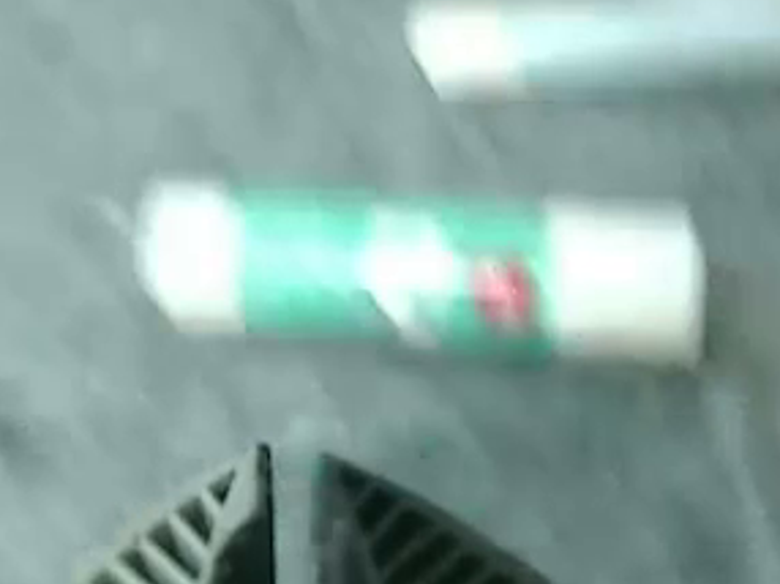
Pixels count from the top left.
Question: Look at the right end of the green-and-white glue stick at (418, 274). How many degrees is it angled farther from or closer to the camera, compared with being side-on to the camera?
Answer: Closer by 7°

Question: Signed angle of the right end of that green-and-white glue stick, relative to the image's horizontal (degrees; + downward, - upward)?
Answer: 4

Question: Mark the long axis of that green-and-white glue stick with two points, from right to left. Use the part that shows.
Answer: (704, 296) and (138, 253)

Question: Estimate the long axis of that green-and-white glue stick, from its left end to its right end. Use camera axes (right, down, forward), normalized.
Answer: (0.99, 0.08, -0.13)

